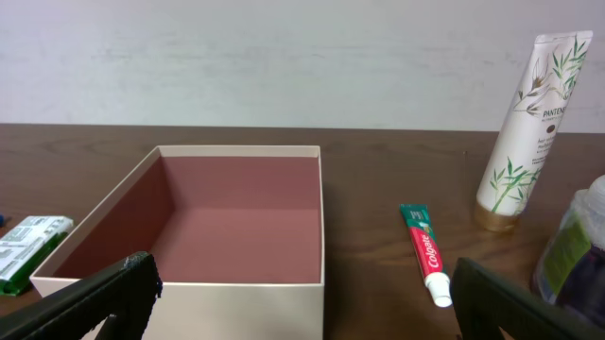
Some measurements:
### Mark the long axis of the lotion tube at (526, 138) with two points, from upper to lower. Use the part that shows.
(569, 30) and (489, 230)

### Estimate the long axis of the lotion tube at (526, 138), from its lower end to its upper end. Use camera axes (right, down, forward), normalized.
x=0.00, y=-0.86, z=-0.50

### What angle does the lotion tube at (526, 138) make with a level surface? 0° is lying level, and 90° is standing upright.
89 degrees

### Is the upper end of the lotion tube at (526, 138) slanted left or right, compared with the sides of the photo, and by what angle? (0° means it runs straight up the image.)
right by 22 degrees

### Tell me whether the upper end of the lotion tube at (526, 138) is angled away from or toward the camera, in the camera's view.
toward

